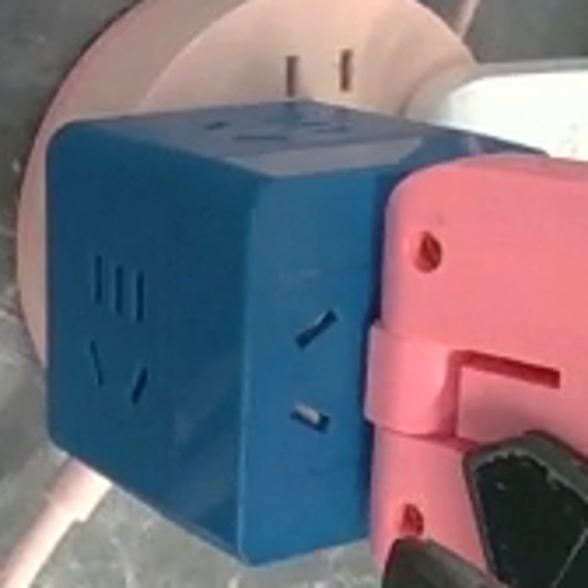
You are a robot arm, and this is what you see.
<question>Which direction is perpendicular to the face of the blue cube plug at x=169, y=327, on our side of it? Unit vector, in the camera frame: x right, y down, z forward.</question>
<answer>[-0.76, 0.10, -0.64]</answer>
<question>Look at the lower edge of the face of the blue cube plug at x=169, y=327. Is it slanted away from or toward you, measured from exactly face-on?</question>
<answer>Away.</answer>
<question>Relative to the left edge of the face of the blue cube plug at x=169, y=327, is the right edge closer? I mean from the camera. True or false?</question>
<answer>True.</answer>
